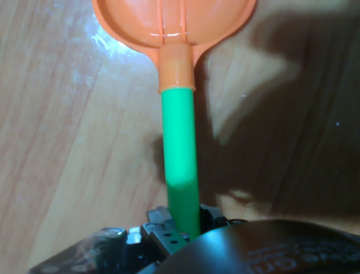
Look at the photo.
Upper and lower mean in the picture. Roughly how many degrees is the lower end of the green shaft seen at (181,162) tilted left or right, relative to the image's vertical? Right by 4 degrees
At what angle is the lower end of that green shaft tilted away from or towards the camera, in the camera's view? Towards by 3 degrees
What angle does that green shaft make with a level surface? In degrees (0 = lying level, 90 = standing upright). 22 degrees
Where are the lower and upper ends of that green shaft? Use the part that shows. (186,238) and (176,88)
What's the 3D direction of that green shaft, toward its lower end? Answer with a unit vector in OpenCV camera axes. [0.06, 0.99, -0.12]
